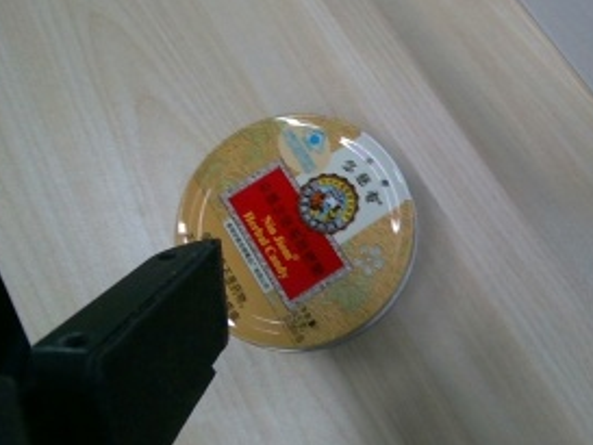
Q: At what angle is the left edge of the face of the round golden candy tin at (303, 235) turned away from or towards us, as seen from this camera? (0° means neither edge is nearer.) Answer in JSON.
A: {"direction": "away", "degrees": 12}
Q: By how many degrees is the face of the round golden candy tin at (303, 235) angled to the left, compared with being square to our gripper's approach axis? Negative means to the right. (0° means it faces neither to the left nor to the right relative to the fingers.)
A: 2
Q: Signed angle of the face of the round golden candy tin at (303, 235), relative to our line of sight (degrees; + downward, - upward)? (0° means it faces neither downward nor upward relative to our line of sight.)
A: -12
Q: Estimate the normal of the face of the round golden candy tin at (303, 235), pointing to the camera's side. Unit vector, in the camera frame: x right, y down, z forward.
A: [-0.21, -0.24, -0.95]
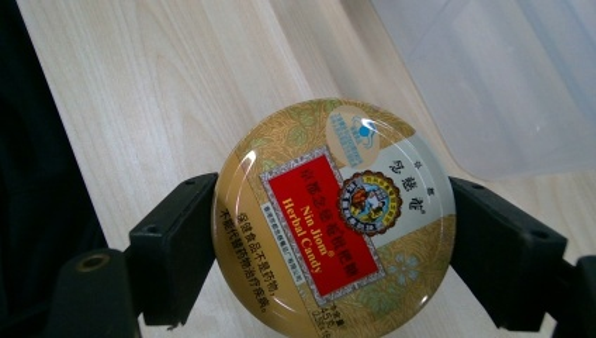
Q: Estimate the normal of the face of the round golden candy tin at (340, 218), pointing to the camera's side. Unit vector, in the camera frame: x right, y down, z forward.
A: [-0.02, -0.05, -1.00]
